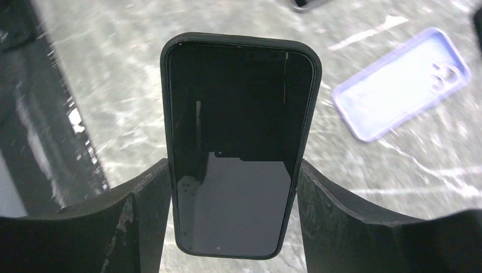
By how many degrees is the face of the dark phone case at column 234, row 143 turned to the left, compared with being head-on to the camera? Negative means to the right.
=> 3
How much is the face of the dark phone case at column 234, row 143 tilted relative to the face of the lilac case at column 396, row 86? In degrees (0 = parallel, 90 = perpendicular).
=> 25°
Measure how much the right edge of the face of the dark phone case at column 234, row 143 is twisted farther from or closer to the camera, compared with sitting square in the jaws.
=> 0°
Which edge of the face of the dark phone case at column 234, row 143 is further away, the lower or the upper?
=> the lower edge
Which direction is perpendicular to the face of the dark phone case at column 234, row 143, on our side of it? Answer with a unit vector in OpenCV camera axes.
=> x=-0.02, y=0.46, z=-0.89
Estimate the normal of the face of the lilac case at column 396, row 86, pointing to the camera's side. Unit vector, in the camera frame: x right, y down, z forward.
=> x=-0.07, y=0.04, z=-1.00
